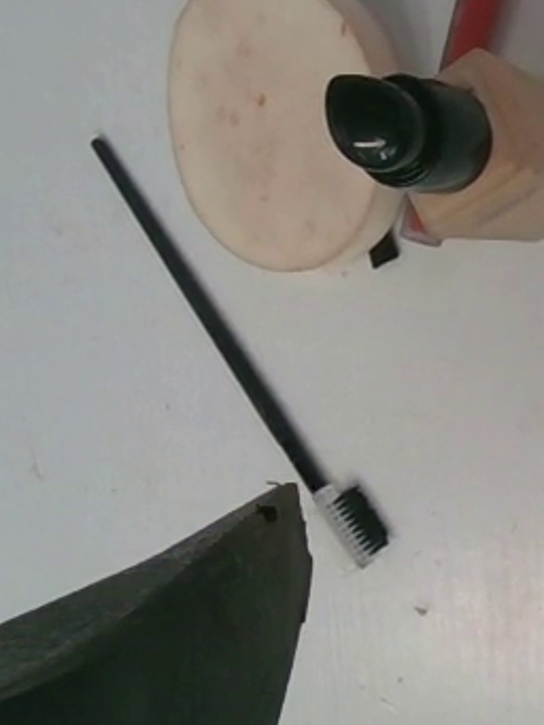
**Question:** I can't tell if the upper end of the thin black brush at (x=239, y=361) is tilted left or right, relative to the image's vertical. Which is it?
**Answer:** Left.

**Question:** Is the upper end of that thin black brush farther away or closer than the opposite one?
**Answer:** Farther away.

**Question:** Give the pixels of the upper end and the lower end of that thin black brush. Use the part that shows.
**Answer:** (x=94, y=139) and (x=370, y=561)

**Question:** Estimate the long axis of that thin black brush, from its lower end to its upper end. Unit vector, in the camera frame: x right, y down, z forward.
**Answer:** (-0.51, -0.81, 0.30)

